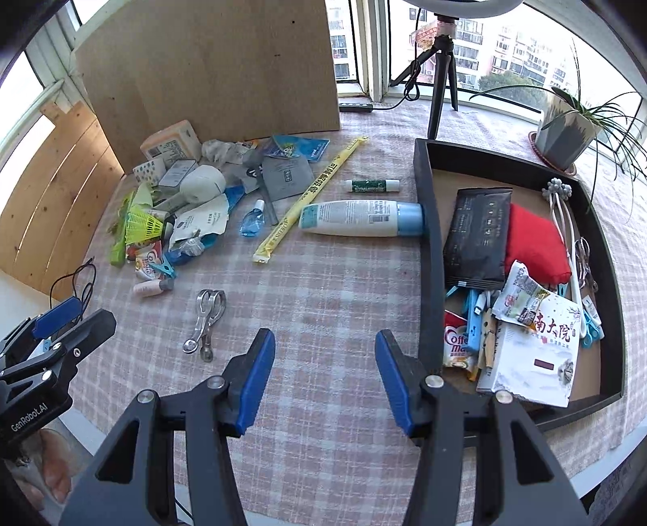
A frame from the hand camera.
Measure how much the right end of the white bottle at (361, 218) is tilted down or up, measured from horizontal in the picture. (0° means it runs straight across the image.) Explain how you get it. Ends: right (424, 218); left (298, 221)
Result: 1 degree up
